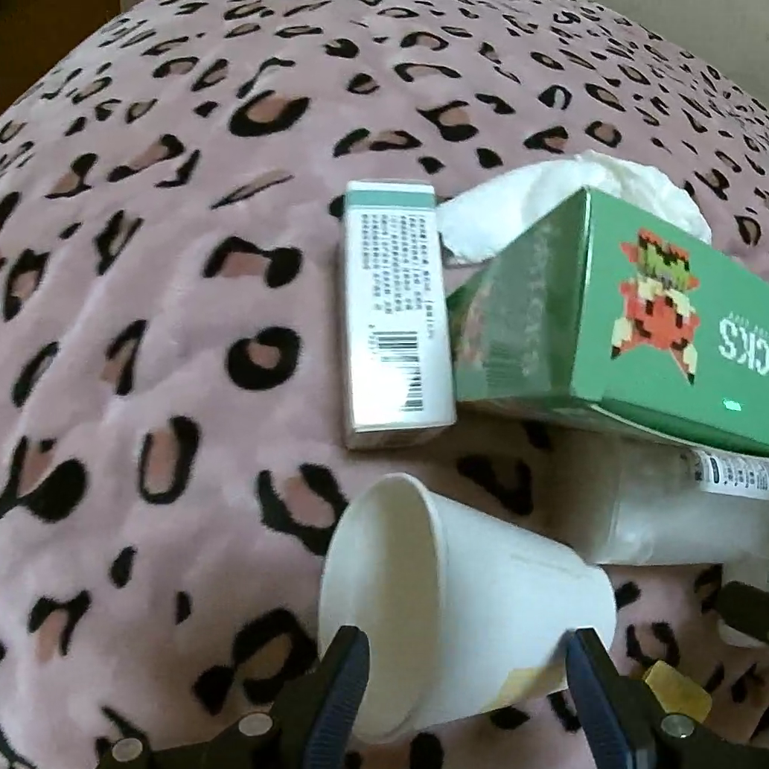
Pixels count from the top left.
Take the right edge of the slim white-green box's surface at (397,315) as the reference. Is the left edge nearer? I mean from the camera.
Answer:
Yep
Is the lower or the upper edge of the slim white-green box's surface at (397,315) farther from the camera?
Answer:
The upper edge
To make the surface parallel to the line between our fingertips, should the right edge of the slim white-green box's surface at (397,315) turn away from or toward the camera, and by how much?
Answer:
Turn it toward the camera by 15°
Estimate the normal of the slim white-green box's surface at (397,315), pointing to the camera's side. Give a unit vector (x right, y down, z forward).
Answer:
[0.10, -0.29, -0.95]
